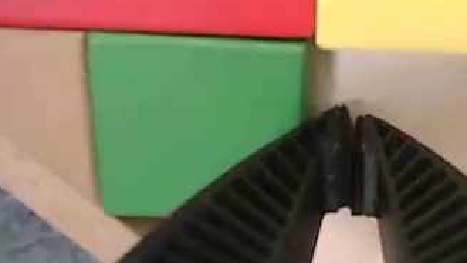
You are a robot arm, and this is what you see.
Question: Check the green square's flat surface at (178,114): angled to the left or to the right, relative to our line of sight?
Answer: To the left

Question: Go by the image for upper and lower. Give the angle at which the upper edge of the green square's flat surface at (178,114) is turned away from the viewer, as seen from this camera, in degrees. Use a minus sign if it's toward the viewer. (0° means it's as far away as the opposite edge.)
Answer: -29

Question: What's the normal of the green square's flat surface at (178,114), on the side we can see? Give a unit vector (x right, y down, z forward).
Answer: [-0.17, 0.50, -0.85]

